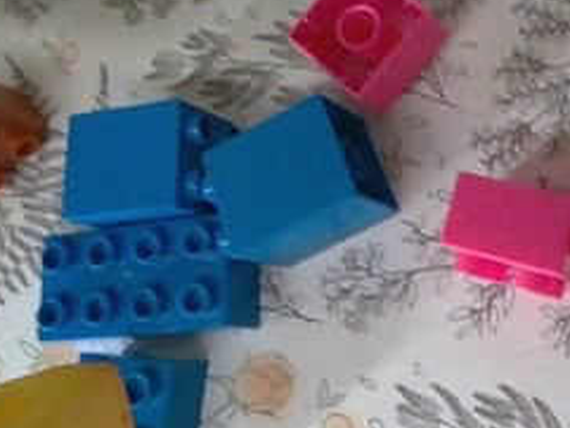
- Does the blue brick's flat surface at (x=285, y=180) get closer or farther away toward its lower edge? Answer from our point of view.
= Closer
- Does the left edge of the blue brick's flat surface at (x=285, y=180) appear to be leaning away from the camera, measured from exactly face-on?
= Yes
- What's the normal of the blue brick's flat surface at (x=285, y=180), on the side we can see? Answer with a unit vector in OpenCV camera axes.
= (-0.46, -0.15, -0.87)
